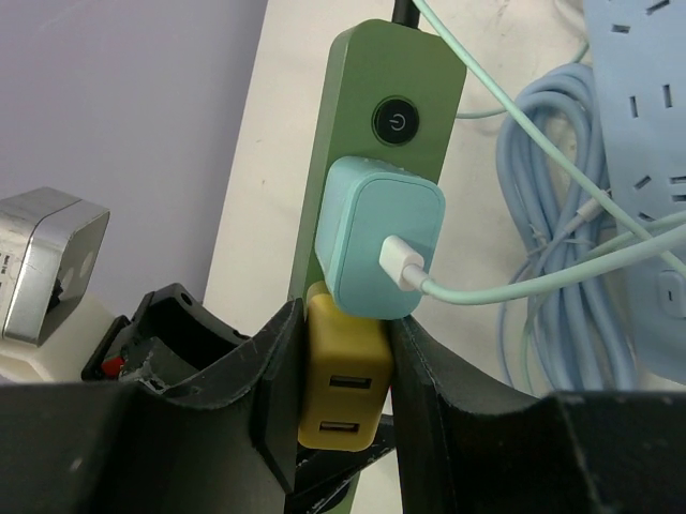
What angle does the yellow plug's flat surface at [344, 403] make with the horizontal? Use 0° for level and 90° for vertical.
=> 54 degrees
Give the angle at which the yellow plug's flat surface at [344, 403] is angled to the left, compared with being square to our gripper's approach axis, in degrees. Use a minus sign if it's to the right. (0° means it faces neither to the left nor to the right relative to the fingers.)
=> -3
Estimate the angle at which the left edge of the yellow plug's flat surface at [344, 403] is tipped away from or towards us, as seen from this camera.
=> towards us by 3 degrees
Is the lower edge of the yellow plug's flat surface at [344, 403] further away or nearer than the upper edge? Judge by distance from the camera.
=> further away
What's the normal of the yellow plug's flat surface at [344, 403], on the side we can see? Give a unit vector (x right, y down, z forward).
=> x=0.03, y=0.36, z=-0.93
